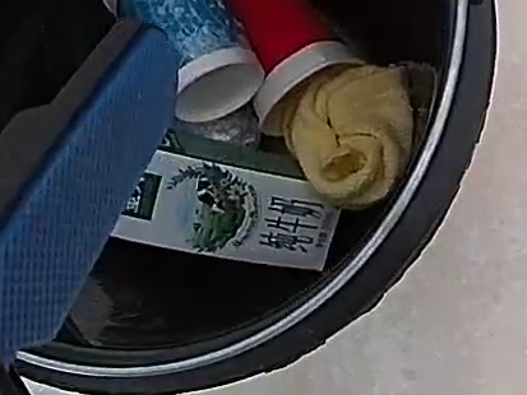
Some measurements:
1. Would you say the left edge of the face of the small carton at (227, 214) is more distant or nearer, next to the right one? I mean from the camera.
Nearer
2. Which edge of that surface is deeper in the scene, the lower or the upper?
Lower
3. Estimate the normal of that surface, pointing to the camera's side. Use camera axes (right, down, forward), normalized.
(0.24, 0.43, -0.87)
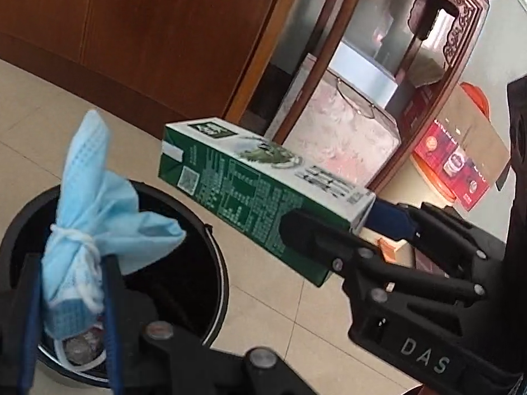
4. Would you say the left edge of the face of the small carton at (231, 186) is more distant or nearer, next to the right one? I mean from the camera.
More distant
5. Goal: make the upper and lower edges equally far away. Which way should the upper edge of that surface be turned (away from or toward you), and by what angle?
Turn it 14 degrees away from me
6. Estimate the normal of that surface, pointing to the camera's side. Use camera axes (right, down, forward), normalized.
(-0.53, 0.22, -0.82)
